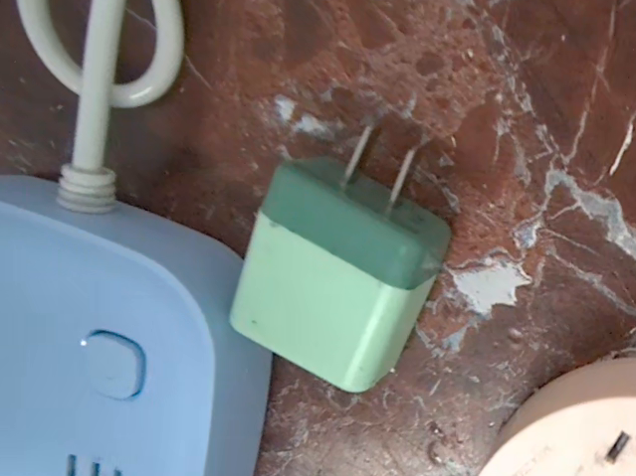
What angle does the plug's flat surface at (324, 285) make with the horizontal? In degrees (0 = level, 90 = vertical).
2°

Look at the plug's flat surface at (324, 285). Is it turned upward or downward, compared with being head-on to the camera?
down

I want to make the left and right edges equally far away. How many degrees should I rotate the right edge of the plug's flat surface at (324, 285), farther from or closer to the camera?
turn it farther from the camera by 29°

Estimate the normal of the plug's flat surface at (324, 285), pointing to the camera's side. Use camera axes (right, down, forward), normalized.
[-0.48, 0.20, -0.85]

